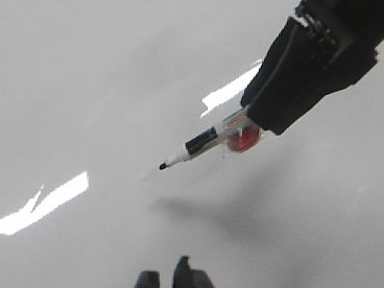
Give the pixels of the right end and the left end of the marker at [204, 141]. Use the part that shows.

[251, 114] and [159, 168]

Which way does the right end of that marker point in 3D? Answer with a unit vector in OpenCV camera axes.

[0.82, -0.49, -0.31]

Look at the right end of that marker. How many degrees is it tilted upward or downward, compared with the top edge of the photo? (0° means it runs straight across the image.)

31° upward

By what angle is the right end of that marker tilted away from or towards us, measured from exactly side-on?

17° towards us

